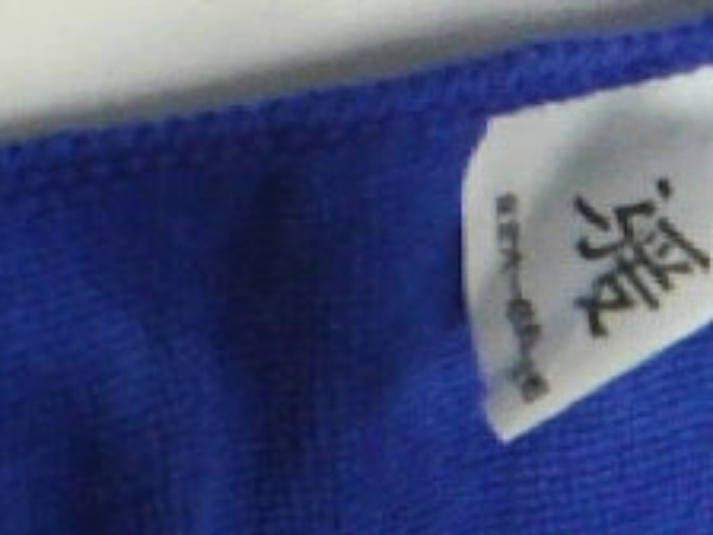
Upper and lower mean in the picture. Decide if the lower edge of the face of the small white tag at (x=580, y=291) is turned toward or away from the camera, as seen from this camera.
toward
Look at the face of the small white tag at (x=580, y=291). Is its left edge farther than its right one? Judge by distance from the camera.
yes
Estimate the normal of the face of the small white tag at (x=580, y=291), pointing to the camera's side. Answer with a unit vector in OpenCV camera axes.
x=-0.53, y=-0.46, z=-0.71
